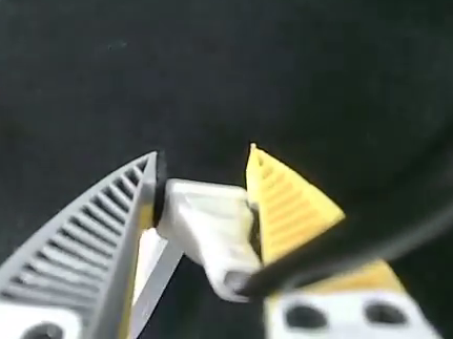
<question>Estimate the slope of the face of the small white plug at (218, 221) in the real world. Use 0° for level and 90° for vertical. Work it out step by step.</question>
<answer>Normal (right, down, forward): [0.07, -0.87, -0.49]
Up: [-0.19, -0.36, -0.91]
Result: 41 degrees</answer>
